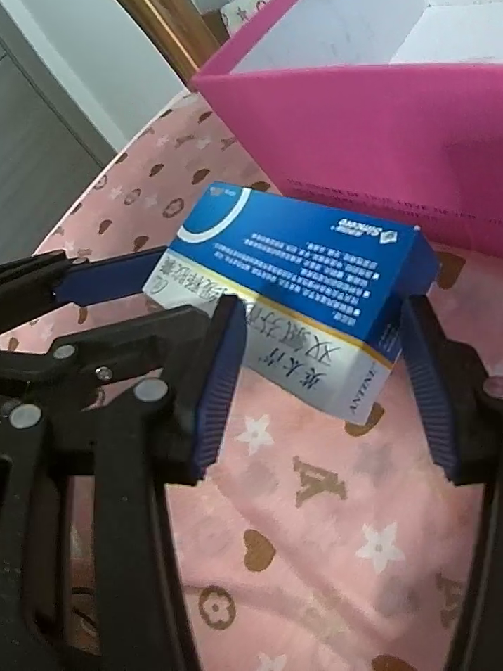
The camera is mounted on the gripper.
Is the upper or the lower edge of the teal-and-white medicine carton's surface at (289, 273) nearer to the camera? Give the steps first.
Normal (right, down, forward): [-0.60, -0.30, -0.75]
Result: lower
